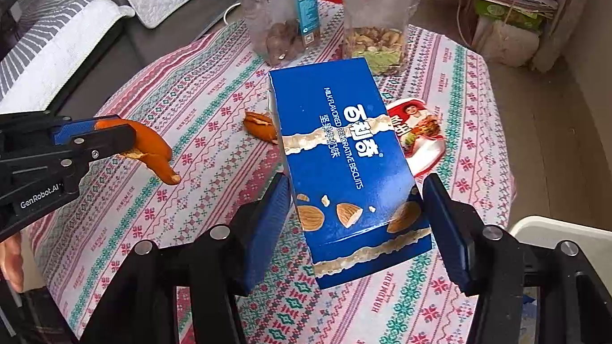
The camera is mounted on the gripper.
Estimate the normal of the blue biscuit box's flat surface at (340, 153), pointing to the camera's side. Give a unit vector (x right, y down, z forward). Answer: [0.00, -0.26, -0.97]
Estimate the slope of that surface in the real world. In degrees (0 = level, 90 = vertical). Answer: 16°.
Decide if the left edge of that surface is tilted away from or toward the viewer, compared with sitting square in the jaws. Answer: Toward.
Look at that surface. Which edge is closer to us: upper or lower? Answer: Lower.
